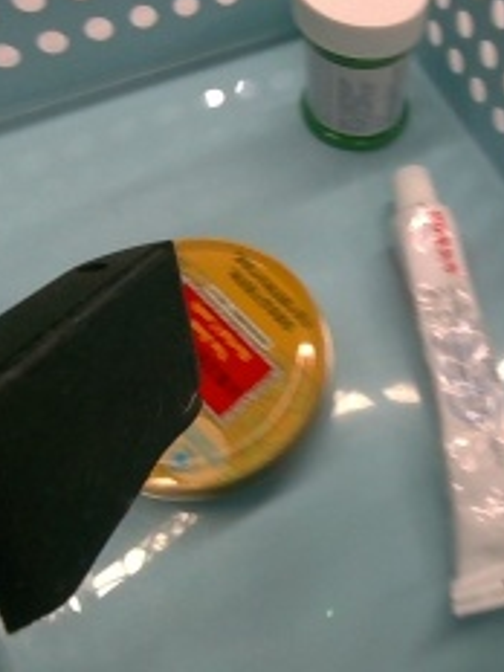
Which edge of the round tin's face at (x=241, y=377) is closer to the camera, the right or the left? right
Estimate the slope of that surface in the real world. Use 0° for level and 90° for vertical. 1°
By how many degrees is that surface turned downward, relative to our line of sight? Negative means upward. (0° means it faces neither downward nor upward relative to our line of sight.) -18
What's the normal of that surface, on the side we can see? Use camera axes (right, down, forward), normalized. [-0.16, -0.36, -0.92]
